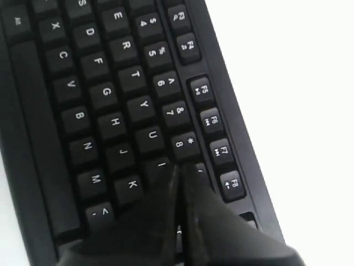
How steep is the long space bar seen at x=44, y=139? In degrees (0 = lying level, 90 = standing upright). 0°.
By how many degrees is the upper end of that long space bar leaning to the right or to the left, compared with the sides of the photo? To the left by 13°.
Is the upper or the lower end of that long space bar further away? The upper end.
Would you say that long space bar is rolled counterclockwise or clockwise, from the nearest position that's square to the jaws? Counterclockwise.
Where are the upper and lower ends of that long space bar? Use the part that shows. x=21, y=42 and x=67, y=232
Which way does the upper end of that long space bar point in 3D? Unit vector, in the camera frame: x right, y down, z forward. x=-0.29, y=-0.96, z=0.08
